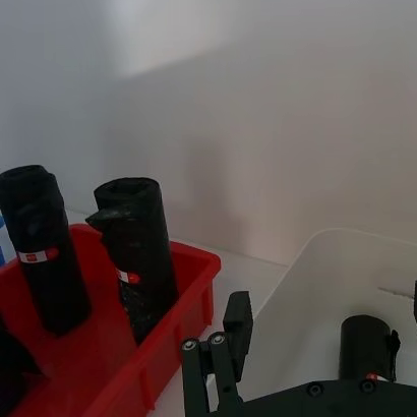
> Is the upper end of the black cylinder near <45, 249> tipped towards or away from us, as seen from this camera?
towards
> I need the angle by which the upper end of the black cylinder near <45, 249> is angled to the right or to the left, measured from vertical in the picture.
left by 15°
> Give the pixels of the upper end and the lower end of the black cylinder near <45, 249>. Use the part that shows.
<23, 166> and <67, 332>
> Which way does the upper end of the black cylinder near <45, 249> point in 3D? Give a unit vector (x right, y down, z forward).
x=-0.04, y=-0.85, z=-0.52
